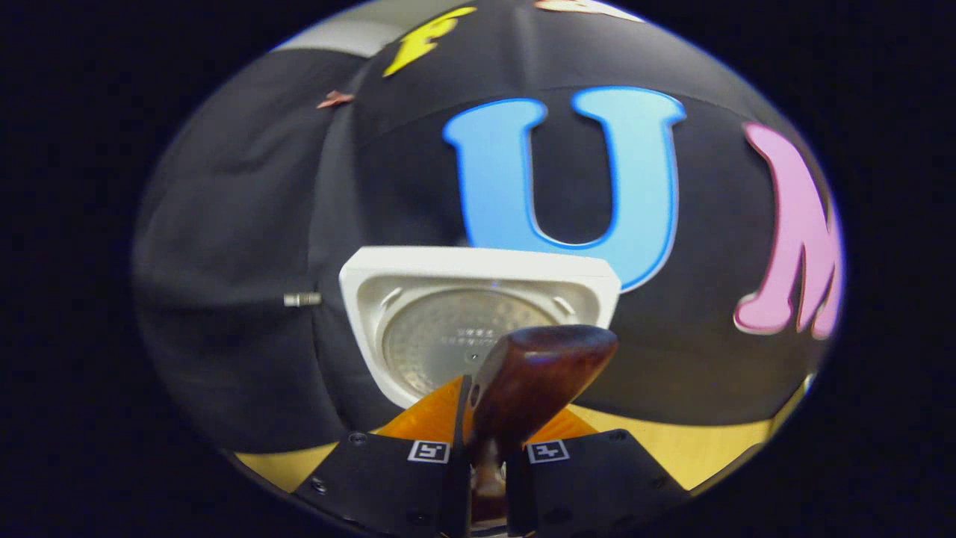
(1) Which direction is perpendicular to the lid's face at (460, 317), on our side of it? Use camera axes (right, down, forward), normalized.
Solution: [-0.06, 0.34, -0.94]
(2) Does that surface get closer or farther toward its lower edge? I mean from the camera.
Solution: Farther.
